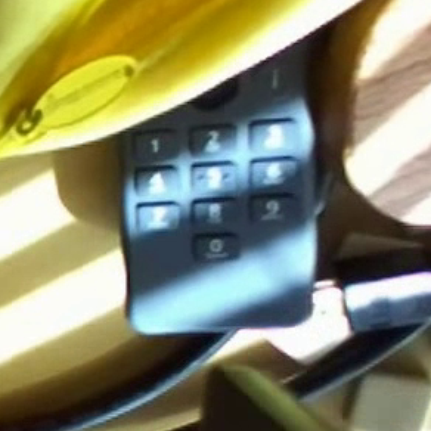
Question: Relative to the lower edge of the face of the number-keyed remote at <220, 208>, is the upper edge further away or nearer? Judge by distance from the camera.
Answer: nearer

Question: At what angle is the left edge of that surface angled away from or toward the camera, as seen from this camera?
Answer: 4 degrees toward

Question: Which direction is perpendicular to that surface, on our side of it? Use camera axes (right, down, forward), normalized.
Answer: x=0.06, y=0.31, z=-0.95

